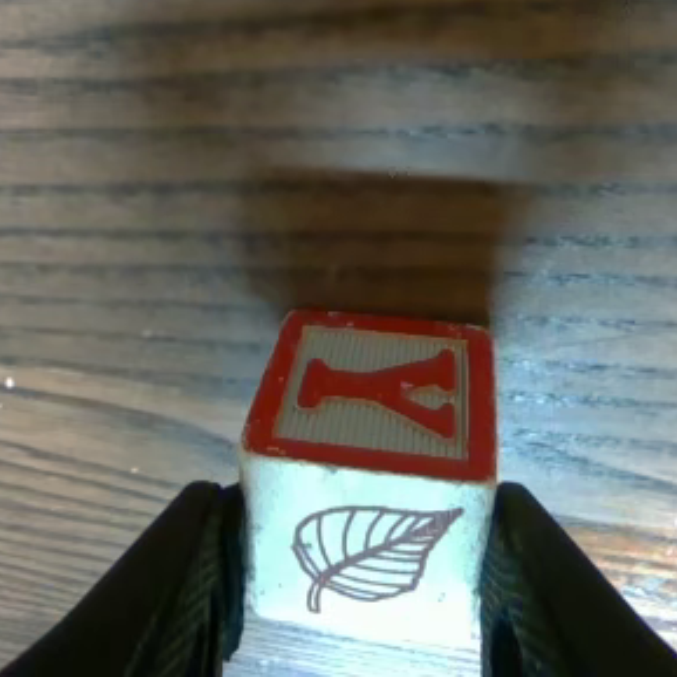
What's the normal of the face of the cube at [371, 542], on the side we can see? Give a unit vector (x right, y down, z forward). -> (-0.13, 0.45, -0.88)
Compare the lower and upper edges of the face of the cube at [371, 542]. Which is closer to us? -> The upper edge
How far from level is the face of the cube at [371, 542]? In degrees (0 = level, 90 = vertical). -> 9 degrees
